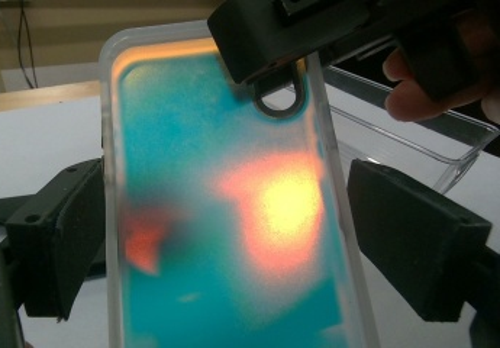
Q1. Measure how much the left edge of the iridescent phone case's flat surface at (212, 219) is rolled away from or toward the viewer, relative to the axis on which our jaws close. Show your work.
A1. Normal (right, down, forward): [0.15, -0.24, -0.96]
Line between the fingertips: [0.98, 0.00, 0.18]
Result: Away by 2 degrees

